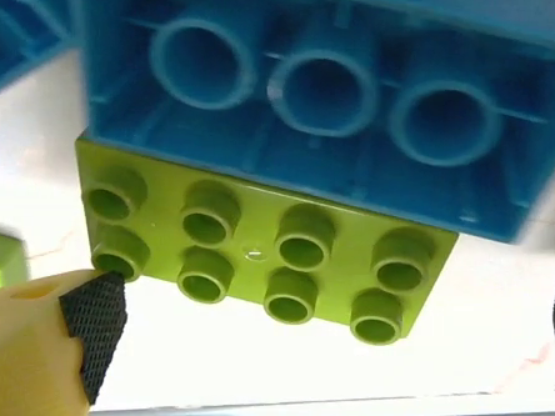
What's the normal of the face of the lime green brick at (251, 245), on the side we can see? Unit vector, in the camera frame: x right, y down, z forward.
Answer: (-0.22, 0.69, -0.69)
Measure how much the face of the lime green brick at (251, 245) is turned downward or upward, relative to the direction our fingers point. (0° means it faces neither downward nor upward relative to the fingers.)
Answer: 7° down
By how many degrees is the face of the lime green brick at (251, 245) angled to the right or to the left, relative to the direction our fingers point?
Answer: 7° left
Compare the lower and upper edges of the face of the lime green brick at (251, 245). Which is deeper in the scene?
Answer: Lower
